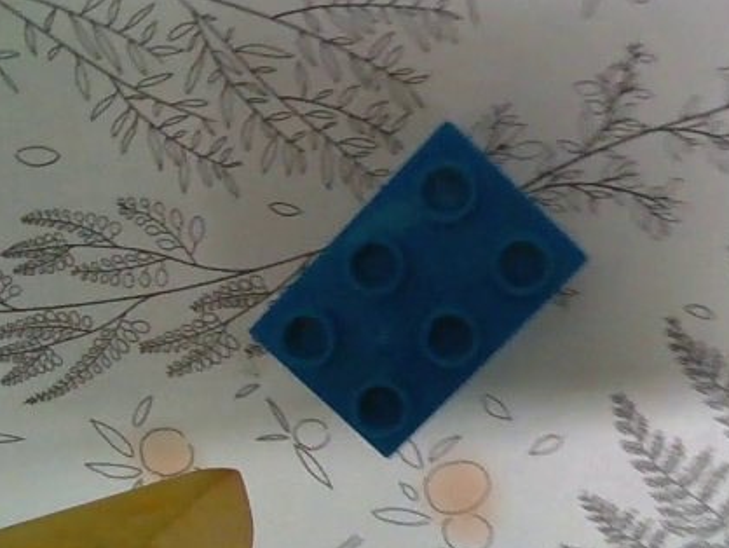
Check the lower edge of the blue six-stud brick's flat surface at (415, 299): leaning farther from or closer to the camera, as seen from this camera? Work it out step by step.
Normal (right, down, forward): (-0.22, 0.18, -0.96)
Result: Farther
